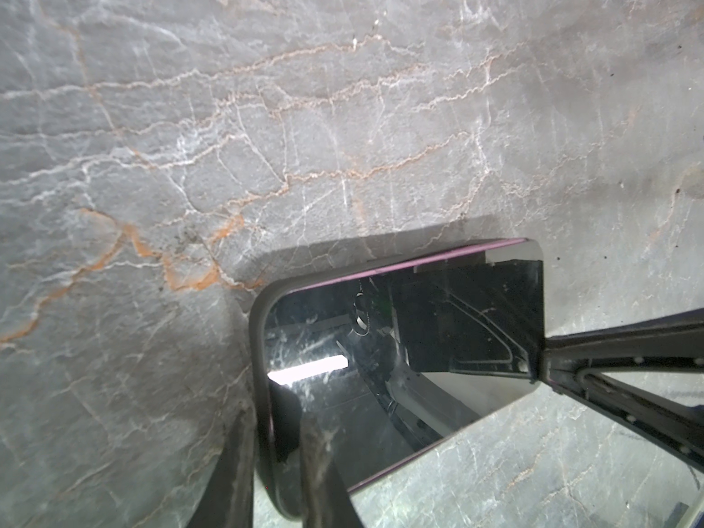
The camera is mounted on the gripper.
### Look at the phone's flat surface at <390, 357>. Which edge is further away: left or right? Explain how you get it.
Normal (right, down, forward): (0.61, 0.09, -0.78)
Result: right

